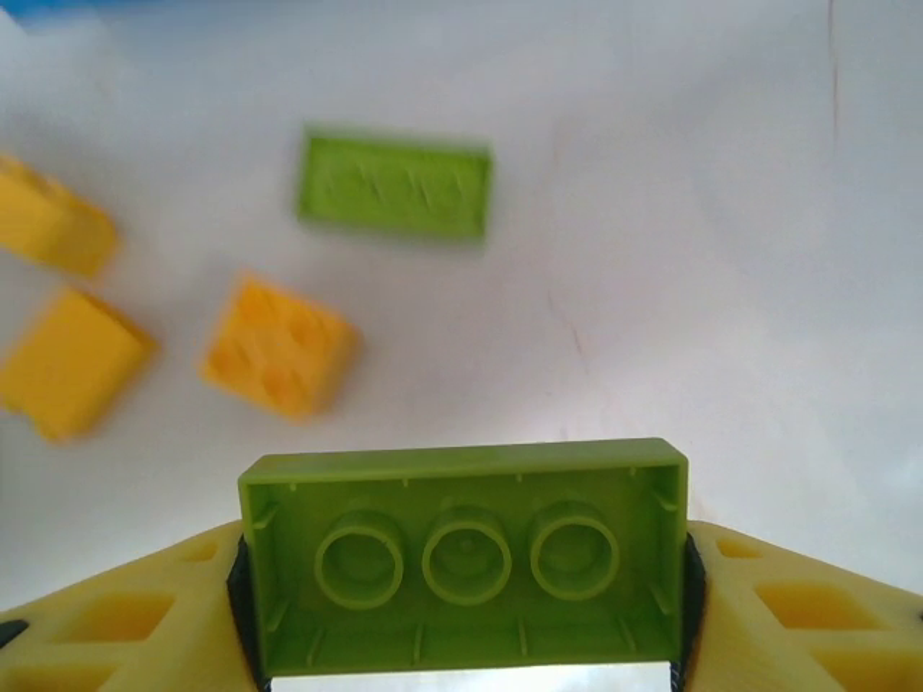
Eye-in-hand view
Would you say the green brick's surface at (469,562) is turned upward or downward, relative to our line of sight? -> Down
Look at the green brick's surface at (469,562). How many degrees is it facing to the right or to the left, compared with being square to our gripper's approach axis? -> 1 degree right
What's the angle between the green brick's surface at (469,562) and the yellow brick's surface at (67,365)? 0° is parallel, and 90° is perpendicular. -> 13 degrees
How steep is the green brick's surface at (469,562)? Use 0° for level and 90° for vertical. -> 14 degrees
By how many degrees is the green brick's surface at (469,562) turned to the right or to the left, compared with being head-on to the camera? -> 1 degree right
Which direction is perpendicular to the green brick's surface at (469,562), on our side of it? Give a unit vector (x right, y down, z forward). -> (0.00, 0.14, -0.99)
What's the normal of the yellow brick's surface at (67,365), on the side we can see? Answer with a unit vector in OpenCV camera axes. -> (0.05, -0.09, -0.99)
